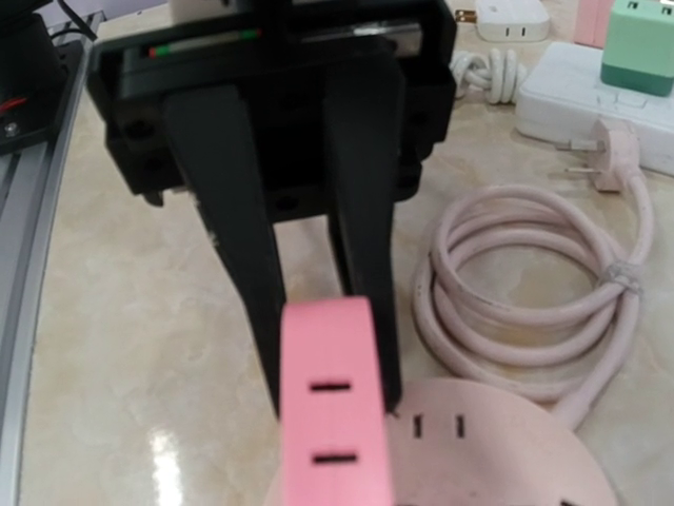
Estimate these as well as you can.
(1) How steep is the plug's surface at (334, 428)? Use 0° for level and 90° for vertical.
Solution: 3 deg
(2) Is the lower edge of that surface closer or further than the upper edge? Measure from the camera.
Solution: Closer
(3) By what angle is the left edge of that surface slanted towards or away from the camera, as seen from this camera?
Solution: 5 deg away
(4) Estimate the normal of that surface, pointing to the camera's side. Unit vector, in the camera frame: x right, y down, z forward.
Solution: x=-0.08, y=-0.68, z=-0.73
